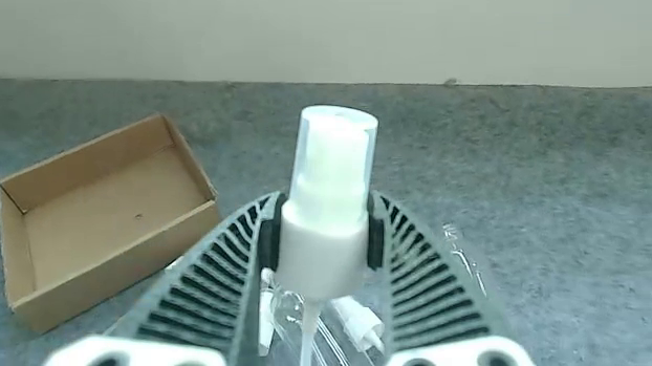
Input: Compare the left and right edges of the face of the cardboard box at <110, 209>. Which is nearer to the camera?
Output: right
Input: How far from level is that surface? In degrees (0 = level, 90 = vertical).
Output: 0 degrees
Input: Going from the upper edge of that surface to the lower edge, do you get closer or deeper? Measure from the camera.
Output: closer
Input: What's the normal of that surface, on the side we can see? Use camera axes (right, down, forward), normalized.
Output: x=-0.12, y=-0.66, z=-0.75
